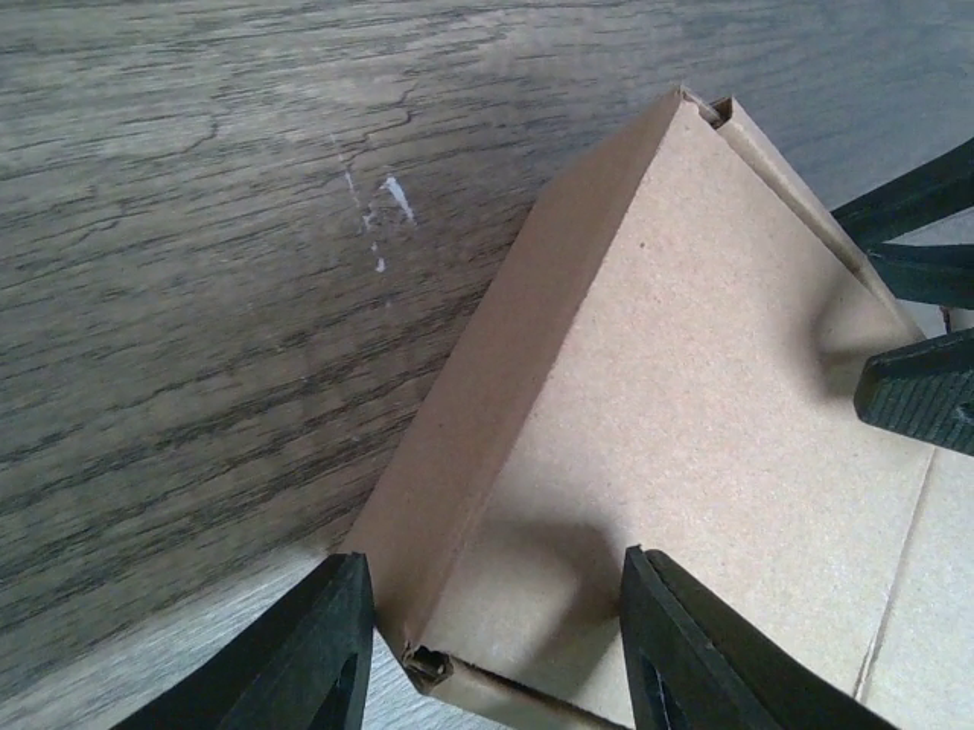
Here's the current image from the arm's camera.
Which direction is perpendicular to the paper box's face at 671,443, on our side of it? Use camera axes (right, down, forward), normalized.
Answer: [0.43, -0.05, -0.90]
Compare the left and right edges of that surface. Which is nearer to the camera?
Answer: left
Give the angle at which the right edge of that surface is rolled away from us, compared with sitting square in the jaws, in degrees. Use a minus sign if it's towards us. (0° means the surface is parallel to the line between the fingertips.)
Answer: 26
